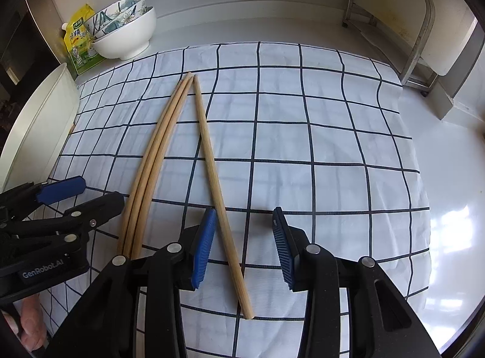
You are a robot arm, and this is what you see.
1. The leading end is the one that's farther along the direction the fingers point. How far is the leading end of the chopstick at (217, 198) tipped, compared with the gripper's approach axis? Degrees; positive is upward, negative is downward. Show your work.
Ends: upper (195, 75); lower (250, 319)
Axis, lower to upper (right, down, forward): (-0.25, -0.89, 0.37)
Fingers: (0.00, -0.30, 0.95)
Result: 50
